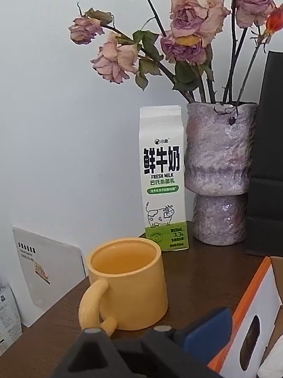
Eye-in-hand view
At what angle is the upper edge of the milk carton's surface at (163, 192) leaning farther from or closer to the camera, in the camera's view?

15 degrees closer.

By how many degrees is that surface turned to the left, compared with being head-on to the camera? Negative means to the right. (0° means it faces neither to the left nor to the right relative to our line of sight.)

-4

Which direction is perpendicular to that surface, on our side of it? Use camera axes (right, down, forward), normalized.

x=0.00, y=0.25, z=-0.97

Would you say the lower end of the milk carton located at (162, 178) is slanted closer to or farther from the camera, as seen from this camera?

Farther.

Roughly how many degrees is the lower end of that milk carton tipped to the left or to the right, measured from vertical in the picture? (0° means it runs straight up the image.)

2 degrees right.

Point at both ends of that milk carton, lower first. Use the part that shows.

(167, 251) and (162, 105)

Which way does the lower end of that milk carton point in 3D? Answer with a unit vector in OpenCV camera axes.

x=0.08, y=0.97, z=0.22

